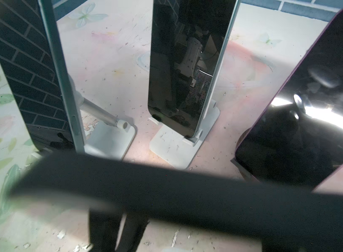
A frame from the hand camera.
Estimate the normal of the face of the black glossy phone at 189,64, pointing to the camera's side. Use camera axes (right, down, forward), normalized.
[-0.60, 0.42, -0.68]
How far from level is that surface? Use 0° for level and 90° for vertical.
62 degrees.
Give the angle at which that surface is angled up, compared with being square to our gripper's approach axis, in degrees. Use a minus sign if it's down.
-5
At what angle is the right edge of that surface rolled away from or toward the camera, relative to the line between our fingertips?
Toward by 31 degrees.
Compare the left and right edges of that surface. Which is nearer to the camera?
Right.
